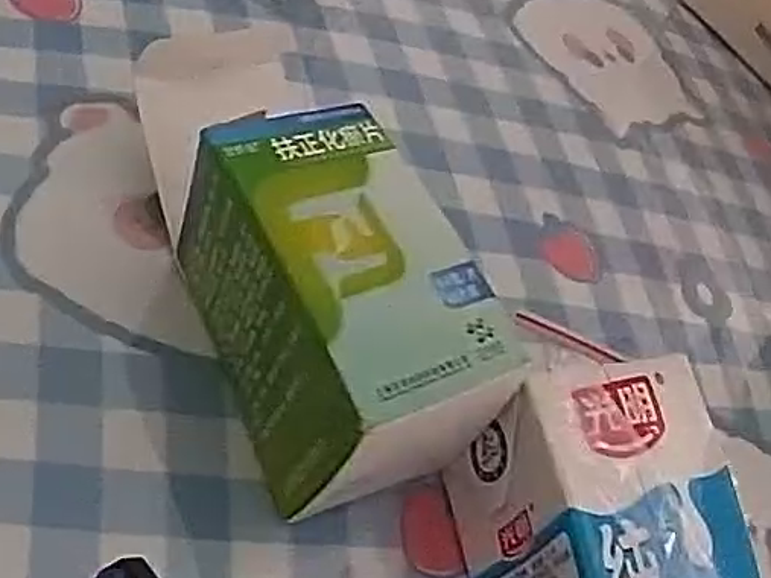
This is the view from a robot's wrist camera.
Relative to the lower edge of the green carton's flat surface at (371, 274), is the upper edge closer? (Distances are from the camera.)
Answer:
no
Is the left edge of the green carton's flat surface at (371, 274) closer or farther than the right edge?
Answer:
closer
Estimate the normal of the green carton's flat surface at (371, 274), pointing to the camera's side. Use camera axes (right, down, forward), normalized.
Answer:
(0.40, -0.57, -0.71)
